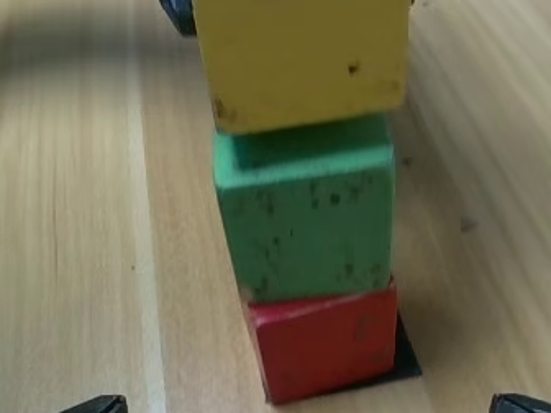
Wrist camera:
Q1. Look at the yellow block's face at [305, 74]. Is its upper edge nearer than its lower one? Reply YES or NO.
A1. YES

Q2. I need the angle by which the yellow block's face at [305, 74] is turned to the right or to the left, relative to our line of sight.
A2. To the right by 6°.

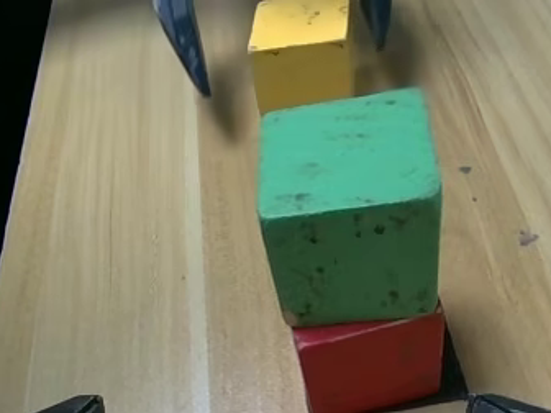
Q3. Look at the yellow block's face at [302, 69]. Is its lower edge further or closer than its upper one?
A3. Further.

